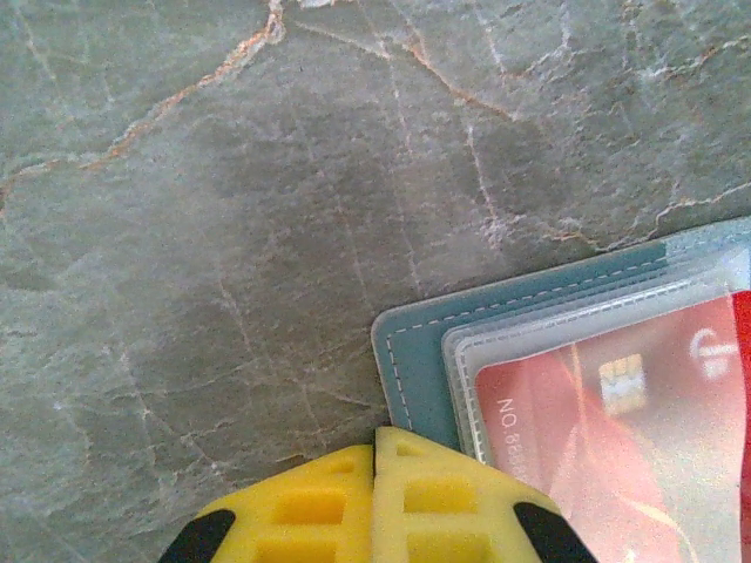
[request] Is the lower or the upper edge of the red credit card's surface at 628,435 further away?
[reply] lower
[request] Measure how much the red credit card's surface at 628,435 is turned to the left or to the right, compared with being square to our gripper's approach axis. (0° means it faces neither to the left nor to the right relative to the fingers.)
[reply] right by 7°
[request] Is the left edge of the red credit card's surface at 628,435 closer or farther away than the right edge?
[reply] closer
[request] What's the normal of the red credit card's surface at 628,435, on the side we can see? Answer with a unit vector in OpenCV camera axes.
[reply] x=0.12, y=0.22, z=-0.97
